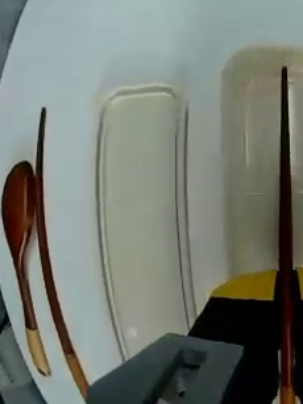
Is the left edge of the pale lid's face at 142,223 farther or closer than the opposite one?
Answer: Farther
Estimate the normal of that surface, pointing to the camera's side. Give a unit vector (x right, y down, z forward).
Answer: x=-0.44, y=0.04, z=-0.89
